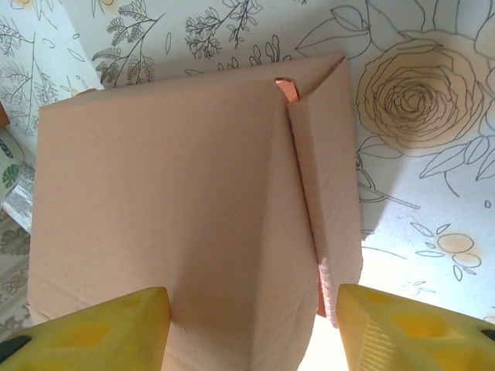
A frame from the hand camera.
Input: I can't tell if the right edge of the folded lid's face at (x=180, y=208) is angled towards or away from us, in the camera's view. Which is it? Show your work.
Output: Normal (right, down, forward): [-0.58, 0.02, -0.82]
Result: towards
